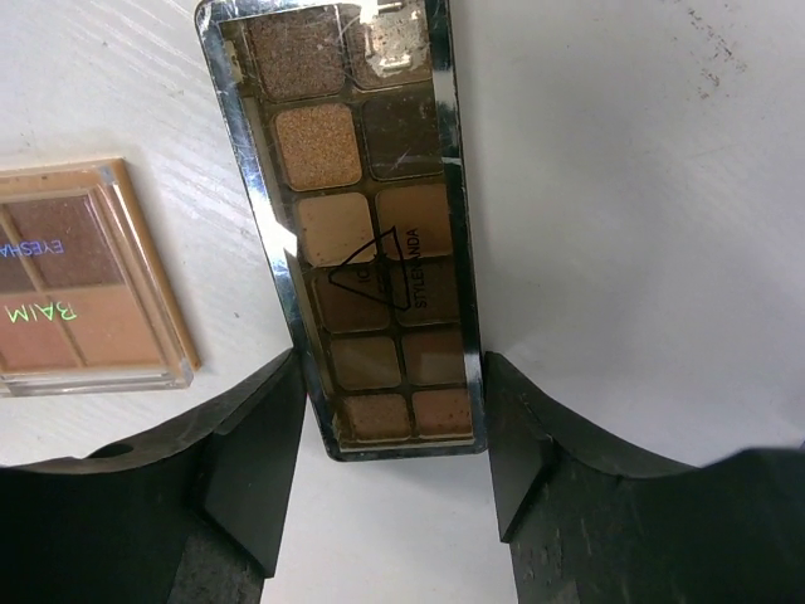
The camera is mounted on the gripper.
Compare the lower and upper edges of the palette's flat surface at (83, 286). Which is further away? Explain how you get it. Normal (right, down, forward): (-0.04, 0.50, -0.86)
Result: the lower edge
